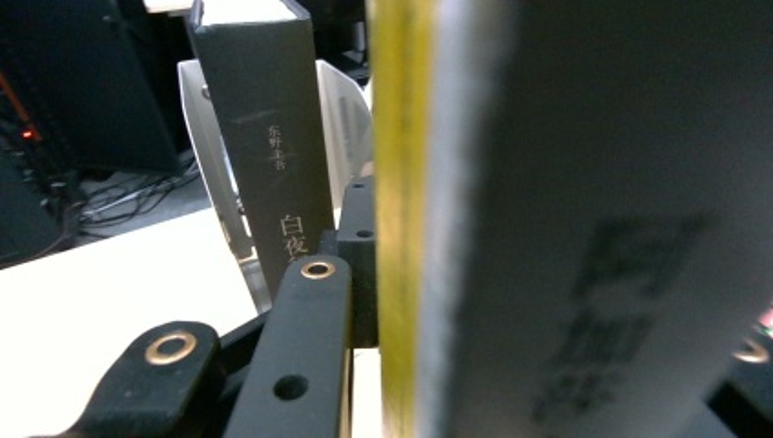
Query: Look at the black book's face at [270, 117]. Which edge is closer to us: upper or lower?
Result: the upper edge
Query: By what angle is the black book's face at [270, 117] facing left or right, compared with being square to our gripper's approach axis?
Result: 11° right
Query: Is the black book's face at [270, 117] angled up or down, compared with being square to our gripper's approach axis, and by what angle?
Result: 15° down
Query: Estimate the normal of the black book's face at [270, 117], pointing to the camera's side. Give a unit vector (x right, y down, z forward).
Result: (0.19, 0.53, -0.82)
